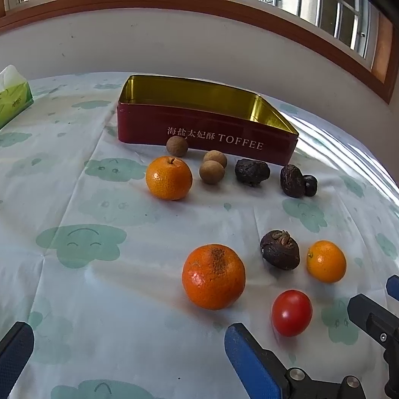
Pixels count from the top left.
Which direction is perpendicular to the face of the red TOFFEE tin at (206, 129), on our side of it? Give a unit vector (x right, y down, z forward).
x=0.11, y=0.65, z=-0.75
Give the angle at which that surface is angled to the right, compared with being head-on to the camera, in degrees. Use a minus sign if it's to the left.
10
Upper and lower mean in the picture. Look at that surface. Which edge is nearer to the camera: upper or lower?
upper
